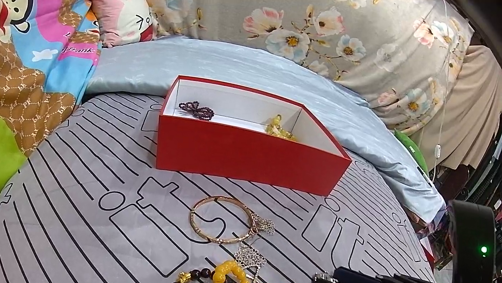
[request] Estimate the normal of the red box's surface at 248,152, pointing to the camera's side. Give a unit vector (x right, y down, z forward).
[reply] x=0.15, y=0.53, z=-0.84
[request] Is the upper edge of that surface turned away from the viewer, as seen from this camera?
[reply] No
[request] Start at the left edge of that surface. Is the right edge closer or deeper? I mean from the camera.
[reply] Deeper
